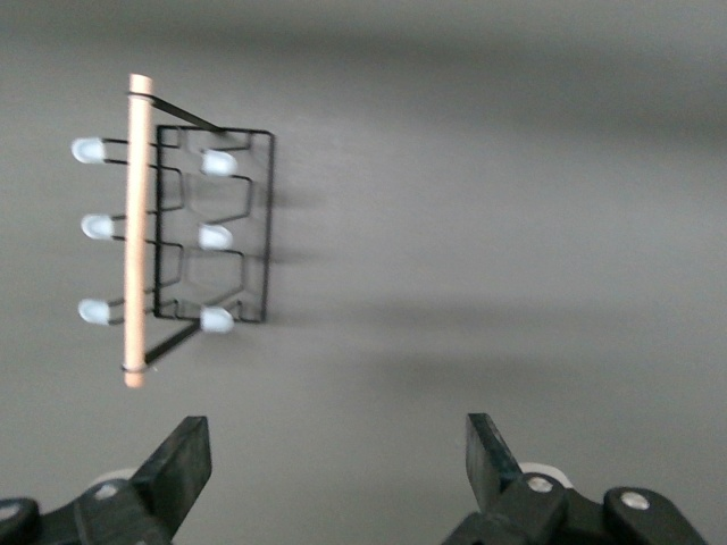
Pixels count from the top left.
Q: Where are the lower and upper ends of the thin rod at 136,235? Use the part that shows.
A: 134,388 and 140,74
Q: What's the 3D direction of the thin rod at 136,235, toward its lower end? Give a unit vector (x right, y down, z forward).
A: x=-0.09, y=0.99, z=0.14
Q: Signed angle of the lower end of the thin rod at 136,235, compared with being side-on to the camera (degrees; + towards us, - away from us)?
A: -6
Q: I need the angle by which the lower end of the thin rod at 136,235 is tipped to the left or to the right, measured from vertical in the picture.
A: left by 1°
